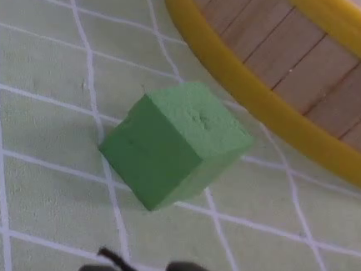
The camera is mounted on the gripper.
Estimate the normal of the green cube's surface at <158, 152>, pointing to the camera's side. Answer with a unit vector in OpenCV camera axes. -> [-0.57, 0.18, -0.80]
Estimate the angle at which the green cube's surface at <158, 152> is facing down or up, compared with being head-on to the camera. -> down by 14°
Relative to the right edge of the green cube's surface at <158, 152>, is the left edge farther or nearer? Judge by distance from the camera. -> farther
